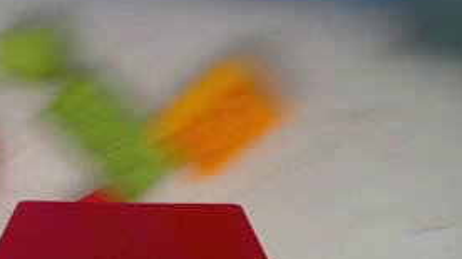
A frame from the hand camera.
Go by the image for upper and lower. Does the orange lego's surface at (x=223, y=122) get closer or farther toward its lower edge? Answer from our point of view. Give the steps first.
Normal (right, down, forward): x=0.25, y=0.36, z=-0.90
Result: Farther

